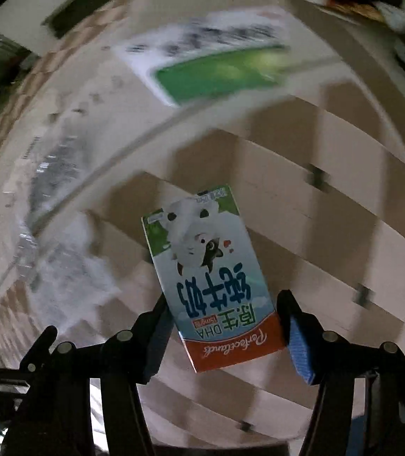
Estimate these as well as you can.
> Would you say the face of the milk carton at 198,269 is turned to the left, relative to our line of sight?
yes
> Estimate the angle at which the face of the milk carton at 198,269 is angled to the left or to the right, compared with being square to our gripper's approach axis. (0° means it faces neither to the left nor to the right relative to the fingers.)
6 degrees to the left
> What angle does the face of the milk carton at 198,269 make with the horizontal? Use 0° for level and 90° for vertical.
16 degrees
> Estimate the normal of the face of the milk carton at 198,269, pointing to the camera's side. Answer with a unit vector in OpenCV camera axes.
x=-0.20, y=-0.27, z=-0.94
